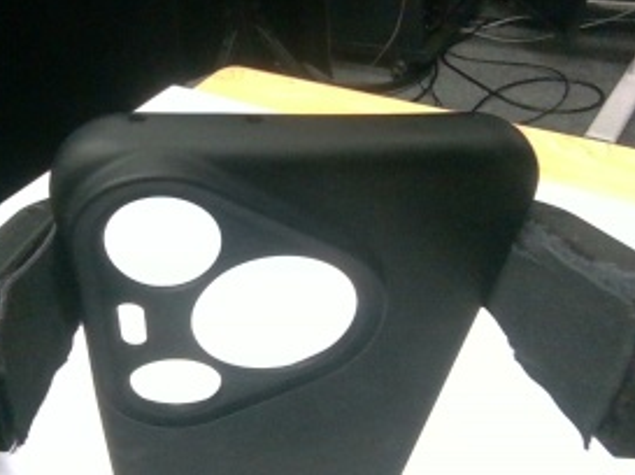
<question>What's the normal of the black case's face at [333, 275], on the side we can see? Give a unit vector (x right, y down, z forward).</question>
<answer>x=0.20, y=0.51, z=-0.83</answer>
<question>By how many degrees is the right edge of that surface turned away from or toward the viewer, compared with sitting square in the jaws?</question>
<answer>Away by 3 degrees</answer>
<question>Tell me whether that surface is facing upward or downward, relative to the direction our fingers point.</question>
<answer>Down</answer>
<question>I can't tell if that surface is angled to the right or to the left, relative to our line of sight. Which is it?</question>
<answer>Right</answer>
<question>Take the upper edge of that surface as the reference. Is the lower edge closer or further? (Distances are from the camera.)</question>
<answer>Further</answer>
